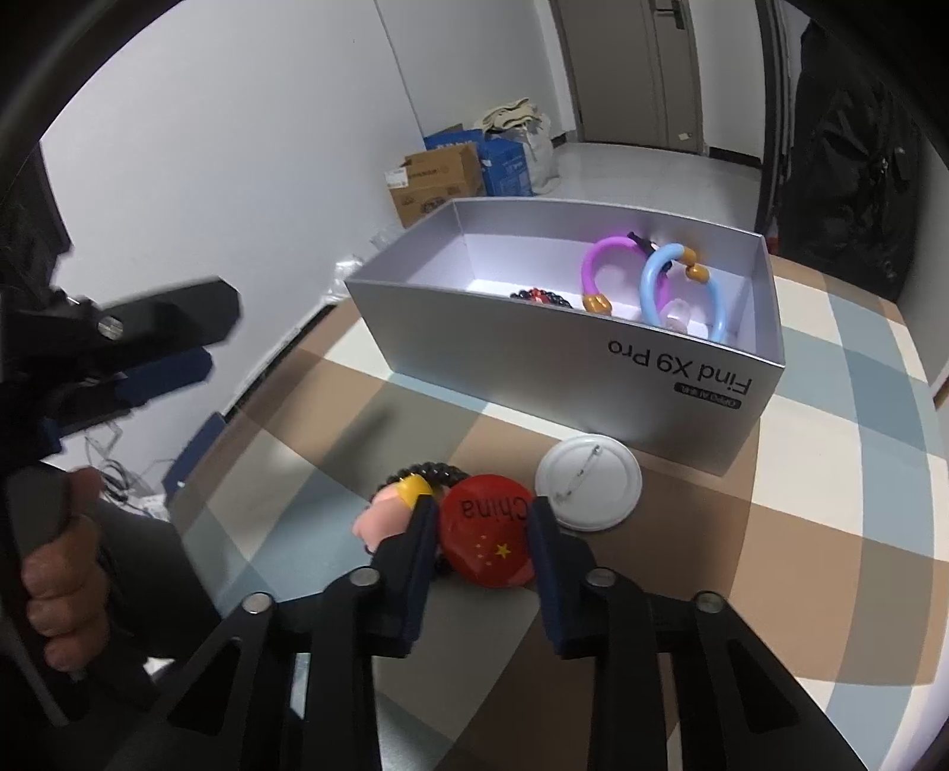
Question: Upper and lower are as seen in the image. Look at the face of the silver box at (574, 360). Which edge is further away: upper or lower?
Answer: lower

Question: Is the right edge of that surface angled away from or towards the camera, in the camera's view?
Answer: towards

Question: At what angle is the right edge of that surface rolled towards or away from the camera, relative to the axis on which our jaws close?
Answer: towards by 30°

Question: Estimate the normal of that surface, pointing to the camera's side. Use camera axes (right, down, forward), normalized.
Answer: x=-0.51, y=0.70, z=-0.50

